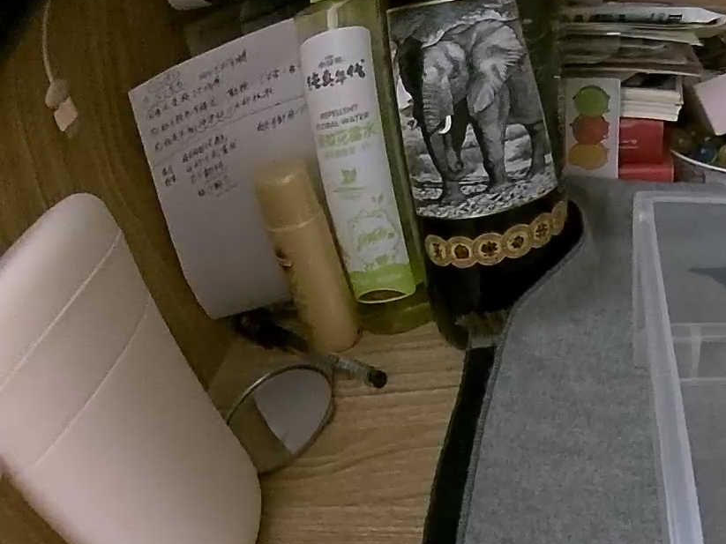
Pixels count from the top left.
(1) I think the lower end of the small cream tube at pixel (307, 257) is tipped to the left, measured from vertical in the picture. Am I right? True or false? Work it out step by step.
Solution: Ends: lower (341, 354); upper (282, 158)
Result: false
